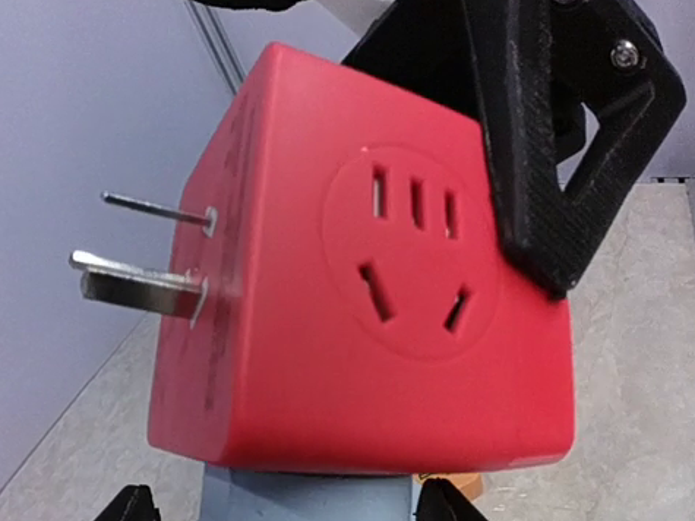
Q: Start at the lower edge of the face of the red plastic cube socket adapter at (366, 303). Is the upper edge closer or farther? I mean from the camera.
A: Farther.
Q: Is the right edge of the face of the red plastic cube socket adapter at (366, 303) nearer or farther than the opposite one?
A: Farther.
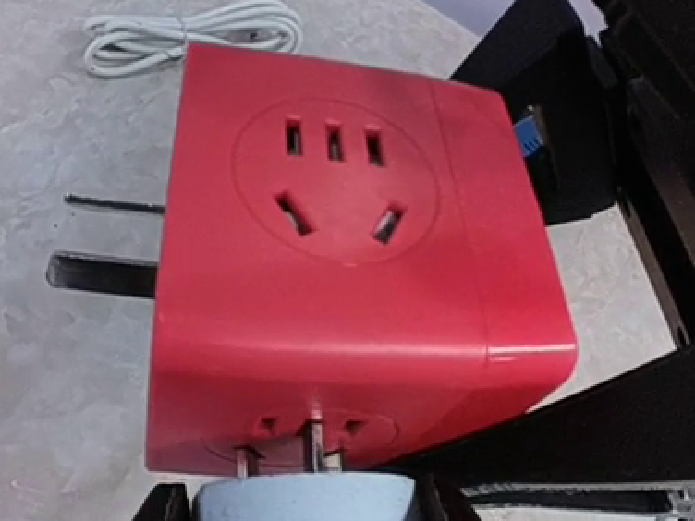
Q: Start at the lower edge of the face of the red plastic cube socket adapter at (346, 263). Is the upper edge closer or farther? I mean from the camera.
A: Farther.
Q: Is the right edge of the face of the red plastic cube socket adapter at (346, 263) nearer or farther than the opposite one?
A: Farther.
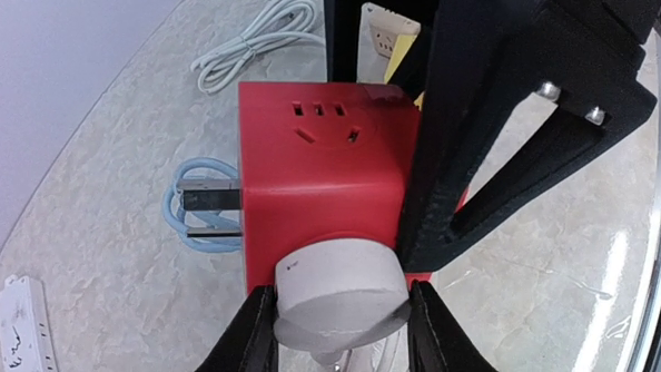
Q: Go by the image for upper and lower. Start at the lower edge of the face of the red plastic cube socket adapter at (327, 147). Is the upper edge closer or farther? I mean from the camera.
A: Farther.
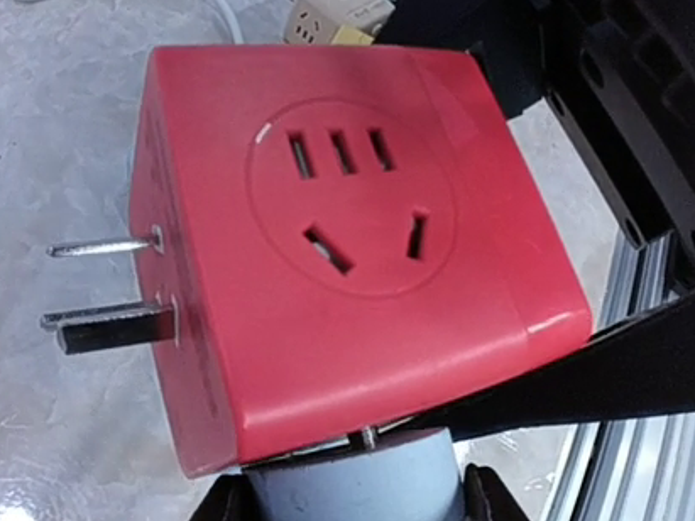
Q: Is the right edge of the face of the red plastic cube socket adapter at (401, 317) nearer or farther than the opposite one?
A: Farther.
